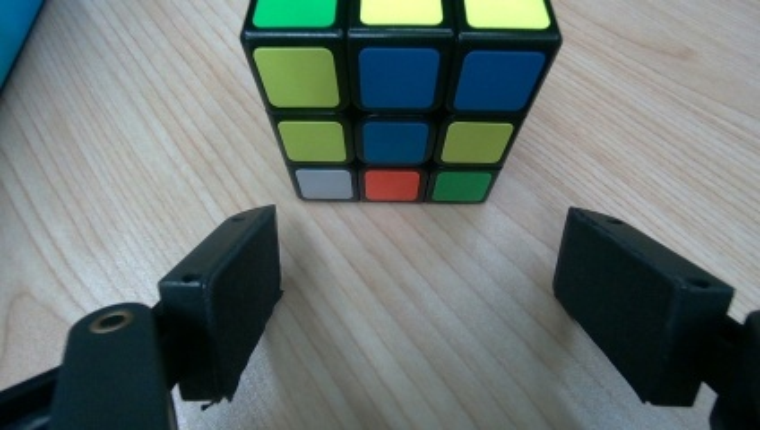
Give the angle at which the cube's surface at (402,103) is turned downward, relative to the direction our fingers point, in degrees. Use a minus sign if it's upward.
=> 44
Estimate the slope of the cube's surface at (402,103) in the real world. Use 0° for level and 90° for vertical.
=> 89°.
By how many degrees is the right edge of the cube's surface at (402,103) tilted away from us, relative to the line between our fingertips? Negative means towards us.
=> 0
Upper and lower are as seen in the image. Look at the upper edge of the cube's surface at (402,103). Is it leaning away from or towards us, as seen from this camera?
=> Towards us.
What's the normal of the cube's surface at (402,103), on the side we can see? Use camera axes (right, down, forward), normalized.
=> x=-0.01, y=0.88, z=-0.48
